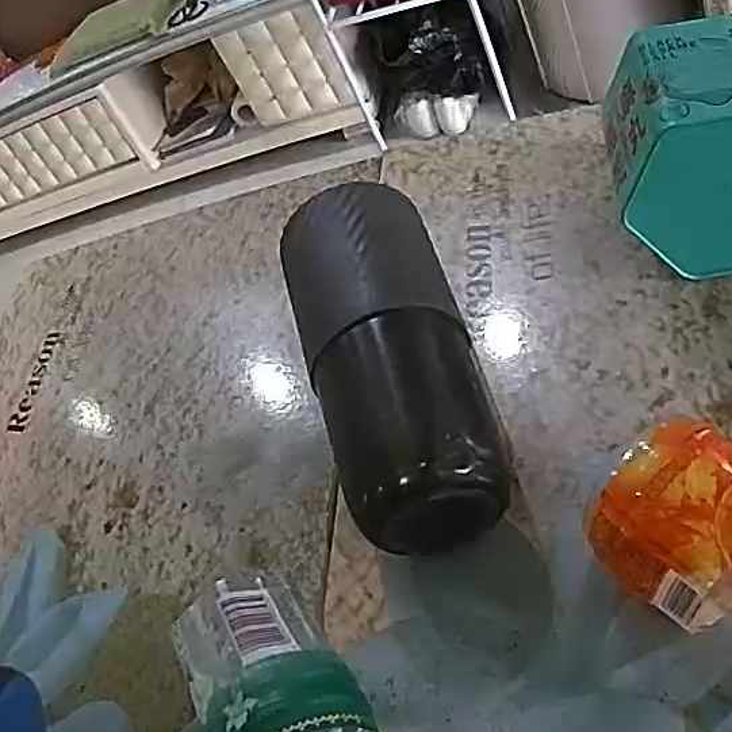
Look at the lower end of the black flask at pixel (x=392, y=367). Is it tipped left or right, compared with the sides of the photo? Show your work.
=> Ends: lower (x=443, y=551); upper (x=341, y=184)
Result: Right.
